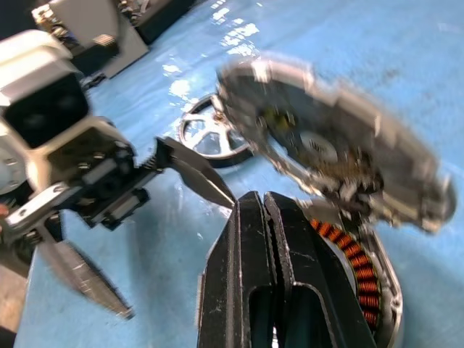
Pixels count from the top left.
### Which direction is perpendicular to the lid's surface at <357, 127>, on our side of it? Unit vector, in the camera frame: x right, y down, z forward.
(-0.57, 0.82, -0.09)

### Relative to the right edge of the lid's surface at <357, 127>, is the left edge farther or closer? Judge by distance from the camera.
farther

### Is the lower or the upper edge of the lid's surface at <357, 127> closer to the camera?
the upper edge

